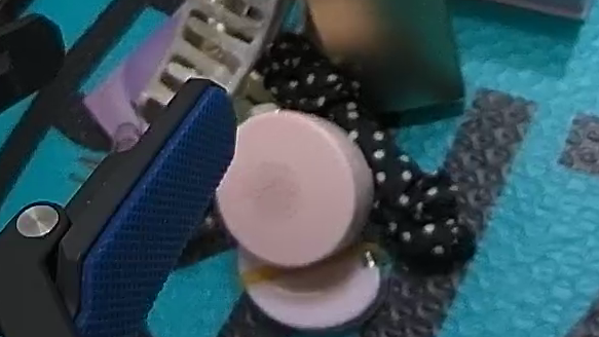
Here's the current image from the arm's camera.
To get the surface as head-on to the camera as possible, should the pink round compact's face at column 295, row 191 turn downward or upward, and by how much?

Turn it up by 5°.

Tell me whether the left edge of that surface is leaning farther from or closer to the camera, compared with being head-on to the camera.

Farther.

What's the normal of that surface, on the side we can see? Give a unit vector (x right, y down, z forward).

x=-0.45, y=0.04, z=-0.89

